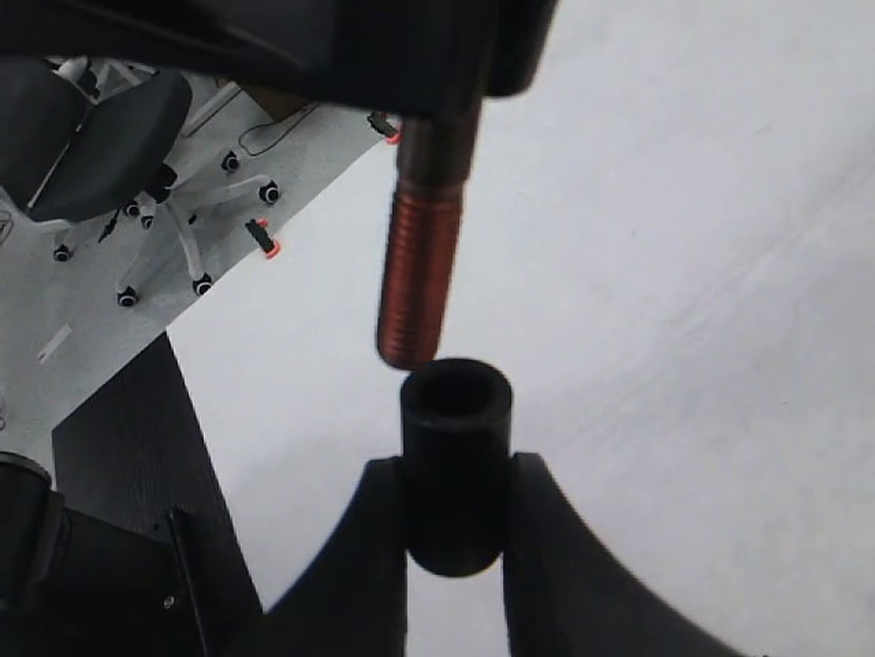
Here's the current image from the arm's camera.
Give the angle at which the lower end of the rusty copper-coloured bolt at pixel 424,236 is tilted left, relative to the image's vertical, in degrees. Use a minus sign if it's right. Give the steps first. Ends: lower 405,369; upper 443,97
Result: 8
